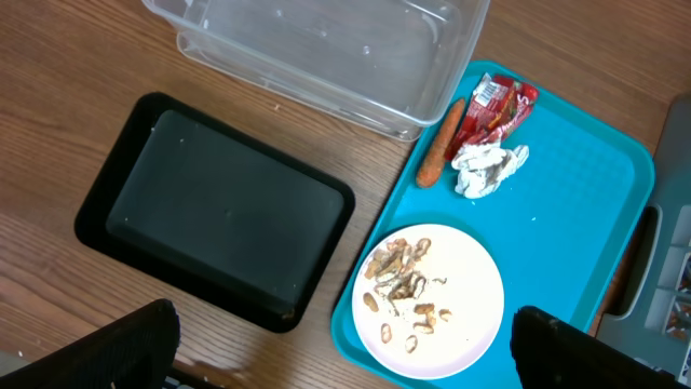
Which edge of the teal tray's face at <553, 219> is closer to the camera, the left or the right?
left

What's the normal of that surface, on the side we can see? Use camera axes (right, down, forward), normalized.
(0.07, -0.03, -1.00)

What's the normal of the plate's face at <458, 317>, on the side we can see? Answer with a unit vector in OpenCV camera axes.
(0.04, 0.01, -1.00)

